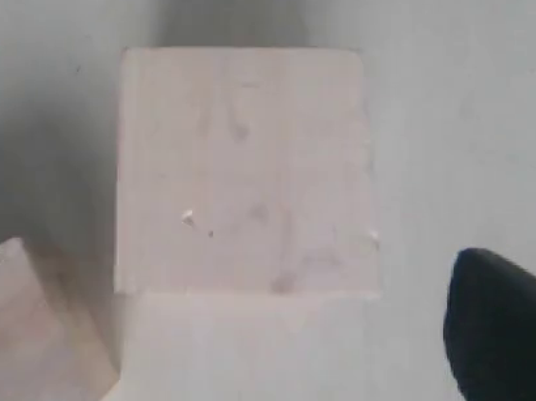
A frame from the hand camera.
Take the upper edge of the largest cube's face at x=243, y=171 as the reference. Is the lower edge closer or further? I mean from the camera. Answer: Closer
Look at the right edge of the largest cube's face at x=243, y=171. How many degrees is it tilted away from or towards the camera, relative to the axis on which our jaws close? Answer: Towards the camera by 7°
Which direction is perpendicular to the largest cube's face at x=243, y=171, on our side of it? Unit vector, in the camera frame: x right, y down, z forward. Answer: x=0.02, y=-0.12, z=-0.99
